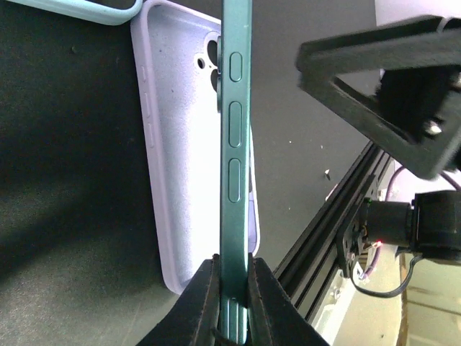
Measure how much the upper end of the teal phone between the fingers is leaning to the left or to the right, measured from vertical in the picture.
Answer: to the right by 1°
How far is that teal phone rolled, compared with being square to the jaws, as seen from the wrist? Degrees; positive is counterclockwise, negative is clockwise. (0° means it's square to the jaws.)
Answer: -1
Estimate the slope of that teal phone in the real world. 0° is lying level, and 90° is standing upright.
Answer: 5°
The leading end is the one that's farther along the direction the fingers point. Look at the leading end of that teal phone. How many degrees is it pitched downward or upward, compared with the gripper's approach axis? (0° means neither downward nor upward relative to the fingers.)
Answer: upward by 72°
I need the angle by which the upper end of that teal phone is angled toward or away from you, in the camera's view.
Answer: toward me by 9°
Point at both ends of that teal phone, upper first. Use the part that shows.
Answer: 237,0 and 232,343
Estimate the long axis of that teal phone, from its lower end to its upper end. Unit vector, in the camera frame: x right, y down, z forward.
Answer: x=0.01, y=-0.99, z=-0.12
